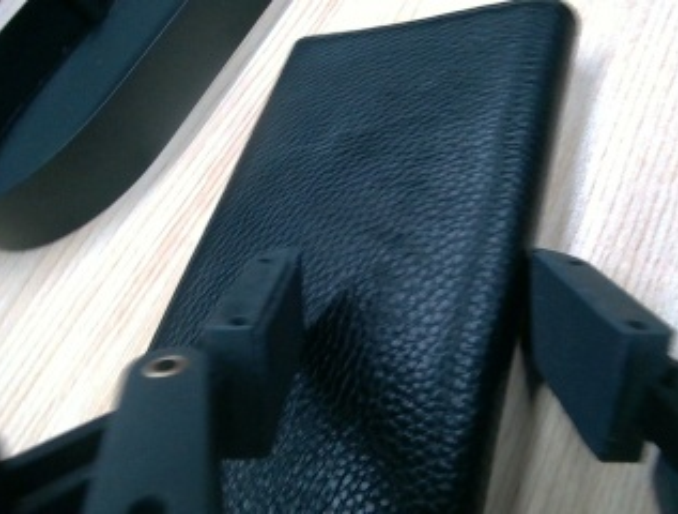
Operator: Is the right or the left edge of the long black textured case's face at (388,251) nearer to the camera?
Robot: The right edge
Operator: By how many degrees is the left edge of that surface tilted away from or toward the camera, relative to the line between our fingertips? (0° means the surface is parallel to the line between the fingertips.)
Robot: 24 degrees away from the camera
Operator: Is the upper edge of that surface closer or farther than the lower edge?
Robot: Farther
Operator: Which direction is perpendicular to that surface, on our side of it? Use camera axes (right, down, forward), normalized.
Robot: (-0.46, -0.42, -0.78)
